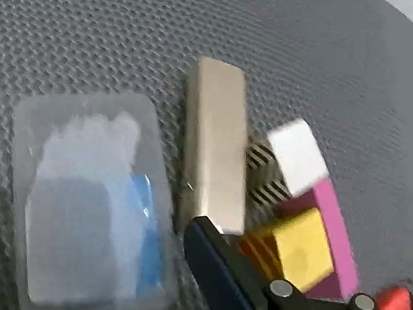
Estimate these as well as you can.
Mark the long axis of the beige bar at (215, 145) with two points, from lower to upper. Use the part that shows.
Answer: (210, 234) and (214, 56)
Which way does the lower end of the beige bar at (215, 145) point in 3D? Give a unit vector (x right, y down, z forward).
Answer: (-0.03, 0.94, -0.34)
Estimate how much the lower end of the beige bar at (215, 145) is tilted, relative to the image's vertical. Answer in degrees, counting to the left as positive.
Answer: 1
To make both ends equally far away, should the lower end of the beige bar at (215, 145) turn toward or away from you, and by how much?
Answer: turn it 23 degrees away from me
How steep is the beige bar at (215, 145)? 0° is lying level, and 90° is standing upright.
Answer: 0 degrees
